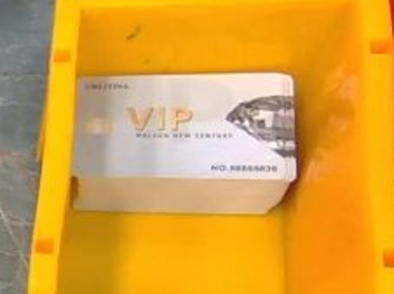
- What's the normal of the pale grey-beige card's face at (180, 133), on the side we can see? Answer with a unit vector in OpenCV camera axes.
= (0.21, -0.50, -0.84)
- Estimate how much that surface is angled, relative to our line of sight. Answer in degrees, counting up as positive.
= 32
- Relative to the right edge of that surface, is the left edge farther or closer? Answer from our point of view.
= Closer
